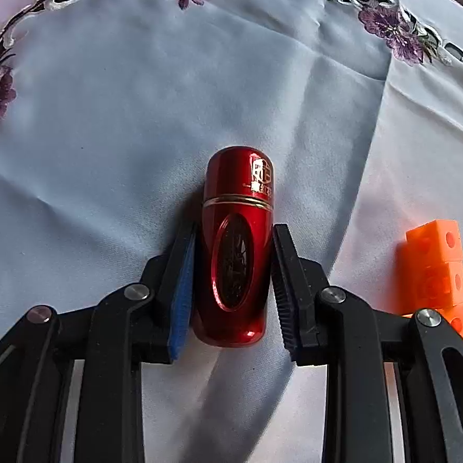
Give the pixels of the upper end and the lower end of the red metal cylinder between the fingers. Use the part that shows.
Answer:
(x=240, y=146) and (x=228, y=346)
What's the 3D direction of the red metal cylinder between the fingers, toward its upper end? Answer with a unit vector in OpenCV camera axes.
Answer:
x=0.06, y=-0.99, z=0.12
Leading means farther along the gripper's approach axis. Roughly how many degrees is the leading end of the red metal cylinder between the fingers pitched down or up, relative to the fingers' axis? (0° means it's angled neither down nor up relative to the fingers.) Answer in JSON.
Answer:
{"direction": "up", "degrees": 54}
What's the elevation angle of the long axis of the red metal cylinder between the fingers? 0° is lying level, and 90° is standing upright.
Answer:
7°.
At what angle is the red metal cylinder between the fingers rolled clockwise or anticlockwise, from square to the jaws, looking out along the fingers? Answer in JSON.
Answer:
{"direction": "clockwise", "degrees": 4}
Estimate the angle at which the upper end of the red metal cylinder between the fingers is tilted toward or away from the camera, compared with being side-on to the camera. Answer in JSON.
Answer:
{"direction": "away", "degrees": 5}
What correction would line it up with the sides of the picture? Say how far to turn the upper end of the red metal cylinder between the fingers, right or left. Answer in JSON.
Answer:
{"turn": "left", "degrees": 4}
